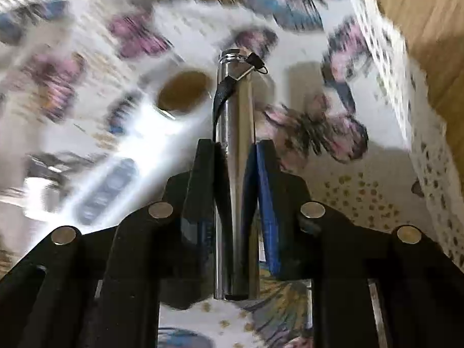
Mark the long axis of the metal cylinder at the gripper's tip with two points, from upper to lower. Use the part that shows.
(236,74) and (235,300)
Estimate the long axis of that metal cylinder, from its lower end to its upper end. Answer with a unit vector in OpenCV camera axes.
(0.01, -0.96, 0.27)
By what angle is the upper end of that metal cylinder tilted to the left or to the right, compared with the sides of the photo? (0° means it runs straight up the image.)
0 degrees
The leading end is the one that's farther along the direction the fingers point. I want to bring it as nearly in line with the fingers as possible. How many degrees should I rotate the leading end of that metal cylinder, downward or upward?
turn it downward by 42 degrees
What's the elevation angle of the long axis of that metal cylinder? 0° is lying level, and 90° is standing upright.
4 degrees
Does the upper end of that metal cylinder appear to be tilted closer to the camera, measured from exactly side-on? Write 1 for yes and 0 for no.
0
